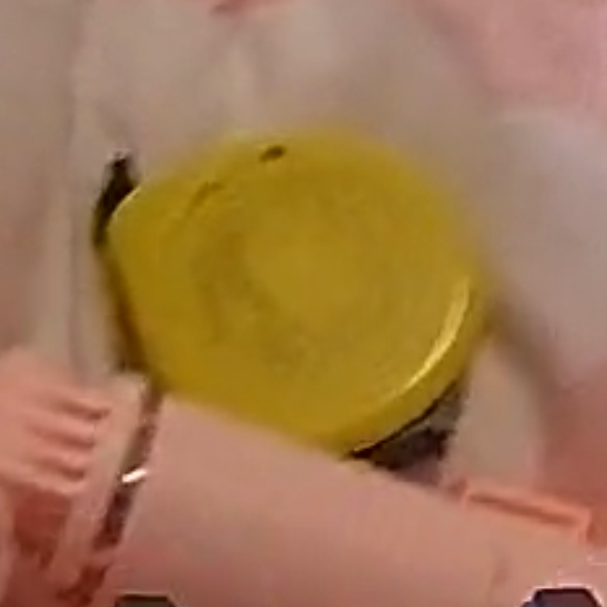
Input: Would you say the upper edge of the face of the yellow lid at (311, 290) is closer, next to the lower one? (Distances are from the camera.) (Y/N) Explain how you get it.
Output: Normal (right, down, forward): x=0.01, y=-0.43, z=-0.90
Result: N
